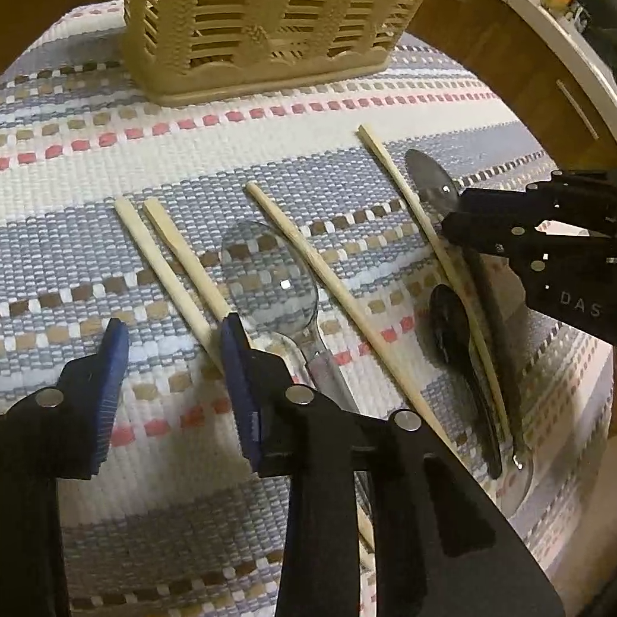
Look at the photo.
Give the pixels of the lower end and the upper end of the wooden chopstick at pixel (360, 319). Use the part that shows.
(456, 462) and (248, 183)

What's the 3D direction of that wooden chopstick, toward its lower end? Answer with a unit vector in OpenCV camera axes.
x=0.62, y=0.78, z=0.08

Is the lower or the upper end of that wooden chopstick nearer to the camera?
The upper end

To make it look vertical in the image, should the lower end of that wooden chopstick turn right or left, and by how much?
Turn it left by 37°

